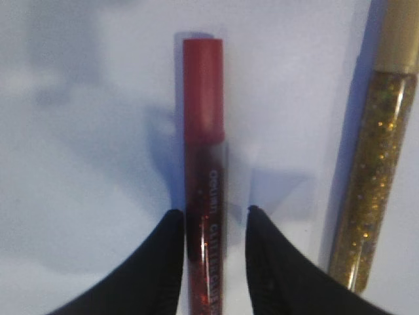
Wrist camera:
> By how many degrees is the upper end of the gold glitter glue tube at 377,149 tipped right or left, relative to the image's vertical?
Right by 12°.
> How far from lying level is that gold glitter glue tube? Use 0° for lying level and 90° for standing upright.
1°.
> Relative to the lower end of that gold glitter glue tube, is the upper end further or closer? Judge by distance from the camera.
Closer.
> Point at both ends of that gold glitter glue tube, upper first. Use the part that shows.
408,0 and 348,289
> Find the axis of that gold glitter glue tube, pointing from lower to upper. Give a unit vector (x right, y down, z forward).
(0.04, -0.94, -0.34)
